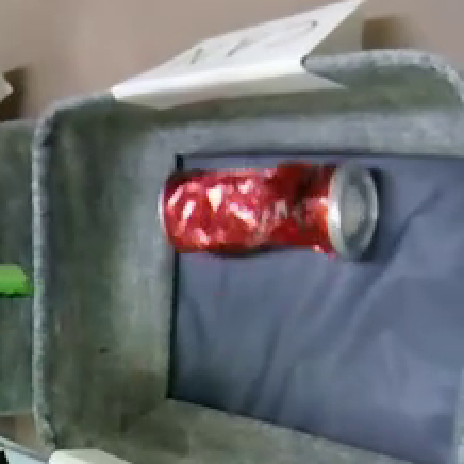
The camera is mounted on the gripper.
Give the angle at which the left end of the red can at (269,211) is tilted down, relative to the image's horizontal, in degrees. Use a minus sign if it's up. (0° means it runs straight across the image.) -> 3
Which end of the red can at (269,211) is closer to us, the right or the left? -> the right end
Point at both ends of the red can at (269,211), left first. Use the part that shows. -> (160,217) and (377,206)
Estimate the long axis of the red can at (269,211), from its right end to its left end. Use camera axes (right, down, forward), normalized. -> (-0.80, 0.04, 0.60)
